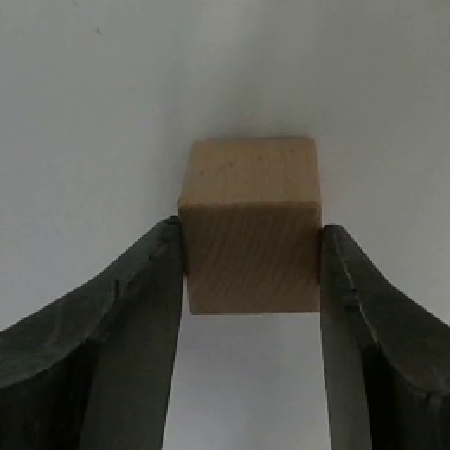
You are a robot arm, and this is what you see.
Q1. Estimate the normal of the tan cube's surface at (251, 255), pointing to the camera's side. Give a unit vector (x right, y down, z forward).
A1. x=-0.03, y=0.56, z=-0.83

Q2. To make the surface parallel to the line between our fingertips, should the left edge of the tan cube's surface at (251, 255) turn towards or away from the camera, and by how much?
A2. turn it 2° away from the camera

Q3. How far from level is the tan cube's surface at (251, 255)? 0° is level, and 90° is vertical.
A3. 1°

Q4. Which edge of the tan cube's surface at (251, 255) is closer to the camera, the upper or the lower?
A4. the upper edge

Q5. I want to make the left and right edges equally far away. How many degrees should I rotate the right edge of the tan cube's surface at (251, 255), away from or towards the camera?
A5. 0°

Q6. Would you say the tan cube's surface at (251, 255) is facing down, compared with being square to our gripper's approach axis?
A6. nope

